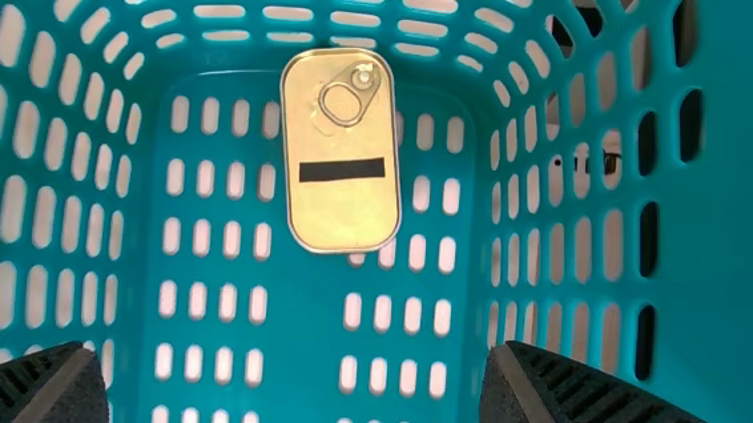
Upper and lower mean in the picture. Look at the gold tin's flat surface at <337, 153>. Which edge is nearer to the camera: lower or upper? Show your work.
Normal (right, down, forward): [0.10, -0.17, -0.98]
Result: the lower edge

